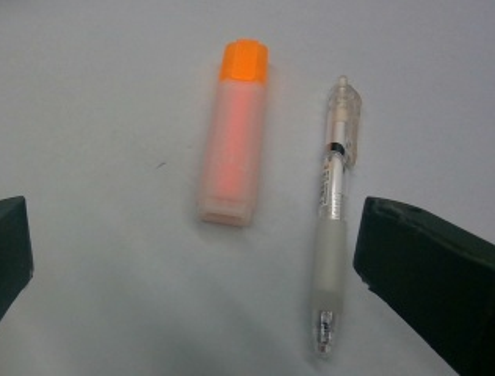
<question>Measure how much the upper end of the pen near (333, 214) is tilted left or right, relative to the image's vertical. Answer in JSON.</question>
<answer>{"direction": "right", "degrees": 5}</answer>
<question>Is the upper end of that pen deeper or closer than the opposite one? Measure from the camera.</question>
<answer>deeper</answer>
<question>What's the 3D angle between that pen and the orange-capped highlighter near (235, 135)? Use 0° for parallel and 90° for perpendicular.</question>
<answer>7 degrees</answer>
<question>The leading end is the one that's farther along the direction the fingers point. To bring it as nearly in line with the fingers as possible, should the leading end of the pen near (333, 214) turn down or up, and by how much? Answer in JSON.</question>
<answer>{"turn": "down", "degrees": 41}</answer>
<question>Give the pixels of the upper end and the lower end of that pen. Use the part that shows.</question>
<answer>(345, 75) and (320, 355)</answer>
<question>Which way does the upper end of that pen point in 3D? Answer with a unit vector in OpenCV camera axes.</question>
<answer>(0.19, -0.81, 0.55)</answer>
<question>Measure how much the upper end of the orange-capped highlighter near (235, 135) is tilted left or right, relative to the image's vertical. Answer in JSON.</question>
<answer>{"direction": "right", "degrees": 7}</answer>
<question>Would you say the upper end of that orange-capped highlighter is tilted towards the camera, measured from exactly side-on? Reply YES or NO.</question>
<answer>NO</answer>
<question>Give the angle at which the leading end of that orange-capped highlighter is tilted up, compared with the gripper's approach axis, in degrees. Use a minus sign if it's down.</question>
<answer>44</answer>
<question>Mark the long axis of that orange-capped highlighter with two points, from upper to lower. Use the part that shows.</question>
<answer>(248, 39) and (224, 223)</answer>
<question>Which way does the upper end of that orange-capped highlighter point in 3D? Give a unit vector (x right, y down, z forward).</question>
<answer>(0.09, -0.86, 0.50)</answer>
